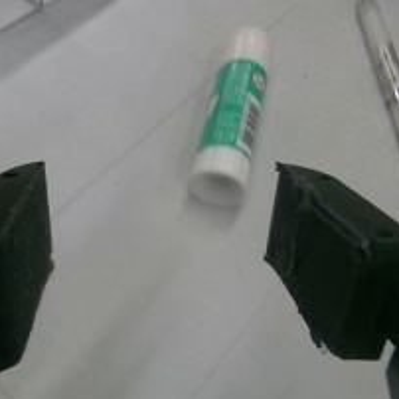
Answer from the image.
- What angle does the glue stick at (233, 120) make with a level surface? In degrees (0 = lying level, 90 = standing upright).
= 3°
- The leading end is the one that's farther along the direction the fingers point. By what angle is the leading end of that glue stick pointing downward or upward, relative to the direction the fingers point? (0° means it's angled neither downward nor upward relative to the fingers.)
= 48° up
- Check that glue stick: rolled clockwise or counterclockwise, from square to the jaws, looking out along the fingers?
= CW
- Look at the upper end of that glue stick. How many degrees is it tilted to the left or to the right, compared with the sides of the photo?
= 13° right
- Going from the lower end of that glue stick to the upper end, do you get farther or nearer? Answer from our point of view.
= farther
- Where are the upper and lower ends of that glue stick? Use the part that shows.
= (254, 27) and (214, 203)
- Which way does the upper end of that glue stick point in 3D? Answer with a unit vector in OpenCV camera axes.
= [0.20, -0.84, 0.51]
